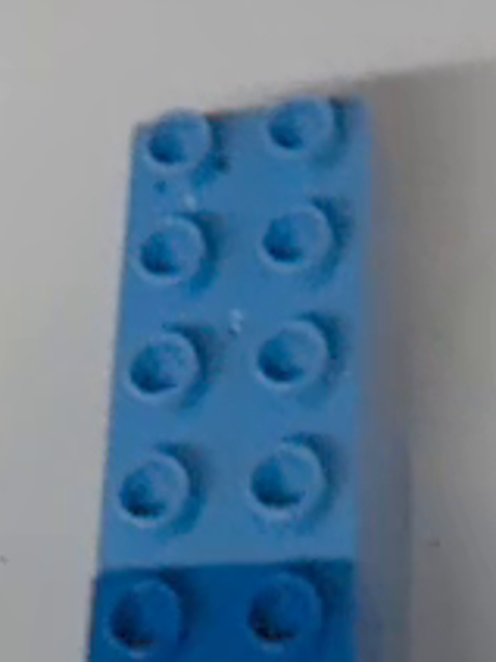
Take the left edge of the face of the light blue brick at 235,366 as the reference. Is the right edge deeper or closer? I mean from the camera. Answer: closer
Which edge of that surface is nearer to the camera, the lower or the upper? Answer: the lower edge
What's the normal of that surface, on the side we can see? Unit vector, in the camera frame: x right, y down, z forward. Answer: x=-0.16, y=-0.45, z=-0.88
